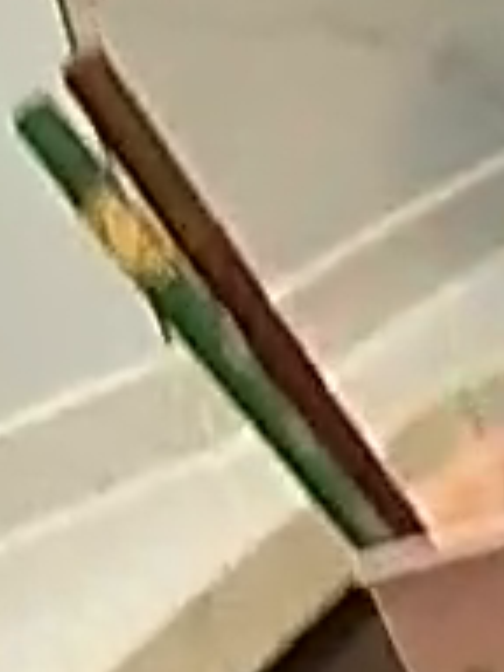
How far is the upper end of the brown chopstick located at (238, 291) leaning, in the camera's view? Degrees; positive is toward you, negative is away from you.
-2

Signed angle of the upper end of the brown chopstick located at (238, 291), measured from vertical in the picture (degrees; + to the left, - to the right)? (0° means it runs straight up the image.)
35

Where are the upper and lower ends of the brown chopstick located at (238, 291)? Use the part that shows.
(71, 50) and (413, 534)

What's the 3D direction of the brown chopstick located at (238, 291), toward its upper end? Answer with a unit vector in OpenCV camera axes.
x=-0.60, y=-0.80, z=0.01

